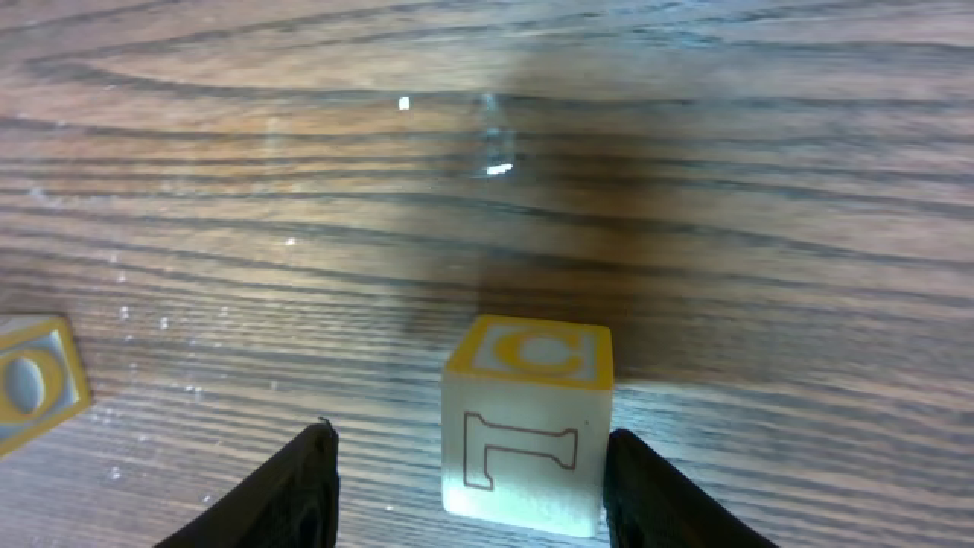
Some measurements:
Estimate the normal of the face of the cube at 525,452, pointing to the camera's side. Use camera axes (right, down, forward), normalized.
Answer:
x=-0.19, y=0.19, z=-0.96
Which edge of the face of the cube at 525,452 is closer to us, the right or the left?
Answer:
right
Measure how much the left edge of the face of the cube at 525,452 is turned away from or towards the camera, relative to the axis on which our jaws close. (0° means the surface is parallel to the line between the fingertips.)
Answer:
11° away
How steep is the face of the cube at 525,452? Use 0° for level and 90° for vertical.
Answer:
5°
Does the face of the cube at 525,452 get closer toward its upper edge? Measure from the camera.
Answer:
yes
